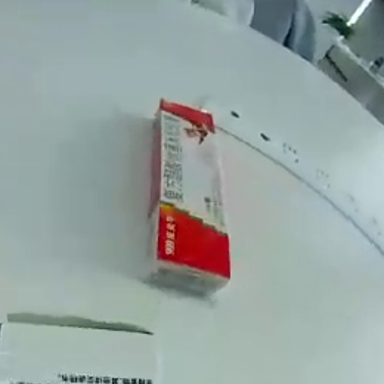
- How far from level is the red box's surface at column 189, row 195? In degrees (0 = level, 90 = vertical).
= 1 degree
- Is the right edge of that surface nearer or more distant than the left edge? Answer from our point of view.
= more distant
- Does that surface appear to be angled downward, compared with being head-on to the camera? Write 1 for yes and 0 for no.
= 0
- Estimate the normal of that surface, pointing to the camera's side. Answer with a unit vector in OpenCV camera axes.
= (0.41, -0.62, -0.67)
